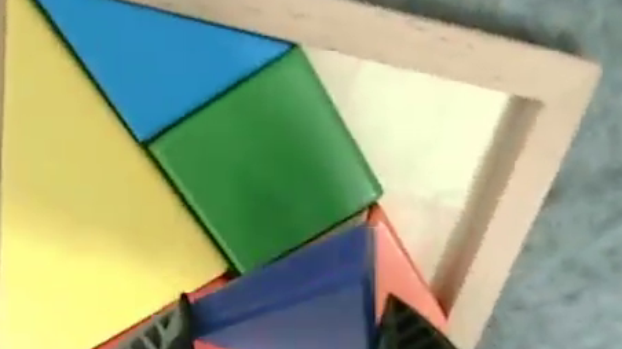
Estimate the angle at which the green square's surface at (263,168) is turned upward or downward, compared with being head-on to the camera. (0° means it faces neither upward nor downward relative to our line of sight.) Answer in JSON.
{"direction": "down", "degrees": 21}

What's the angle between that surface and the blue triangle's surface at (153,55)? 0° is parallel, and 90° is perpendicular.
1°

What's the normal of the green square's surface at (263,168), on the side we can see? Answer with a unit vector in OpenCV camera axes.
x=0.10, y=0.36, z=-0.93

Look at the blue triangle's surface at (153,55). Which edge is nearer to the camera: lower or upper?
Upper

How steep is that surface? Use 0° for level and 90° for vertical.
1°

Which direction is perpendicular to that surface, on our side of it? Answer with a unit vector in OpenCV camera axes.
x=0.08, y=0.37, z=-0.93

